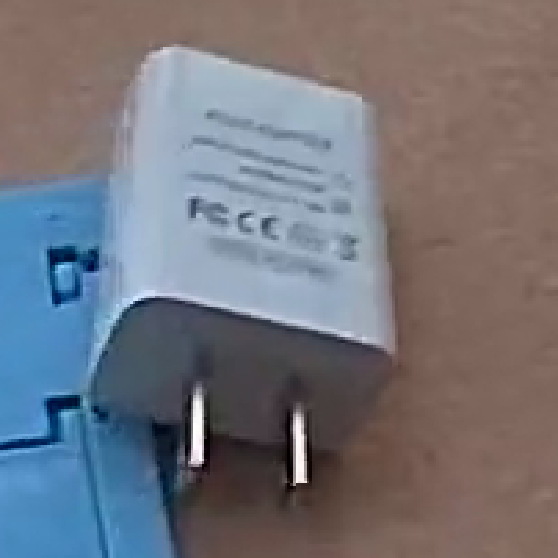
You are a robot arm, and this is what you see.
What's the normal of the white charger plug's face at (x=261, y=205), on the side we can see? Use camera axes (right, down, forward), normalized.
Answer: [0.34, -0.63, -0.70]
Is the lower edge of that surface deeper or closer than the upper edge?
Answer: Closer
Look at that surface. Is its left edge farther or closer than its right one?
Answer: Closer
